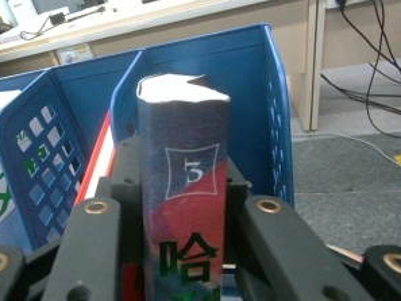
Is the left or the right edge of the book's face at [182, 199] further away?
right

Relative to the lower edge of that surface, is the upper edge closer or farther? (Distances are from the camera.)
closer

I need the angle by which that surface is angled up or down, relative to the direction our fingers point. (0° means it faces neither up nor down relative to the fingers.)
4 degrees up

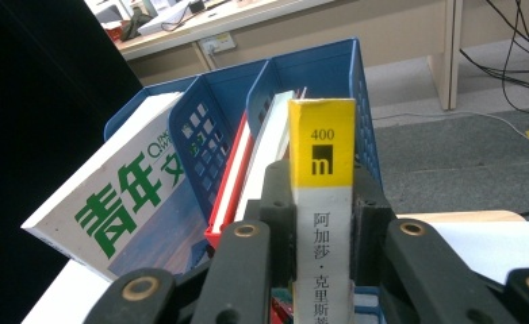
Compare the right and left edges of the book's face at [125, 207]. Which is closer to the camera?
left

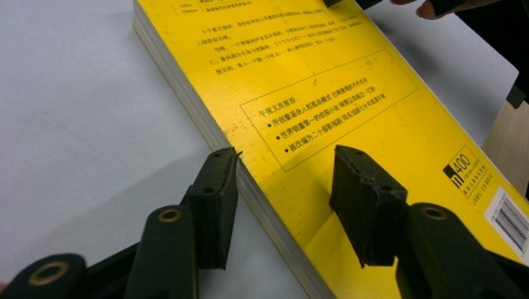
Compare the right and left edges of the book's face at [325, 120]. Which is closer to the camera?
left

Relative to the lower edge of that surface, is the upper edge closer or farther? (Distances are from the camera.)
farther

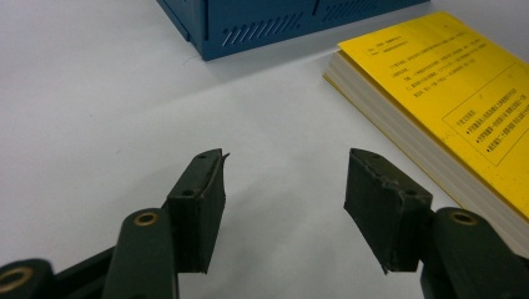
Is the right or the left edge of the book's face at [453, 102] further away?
right

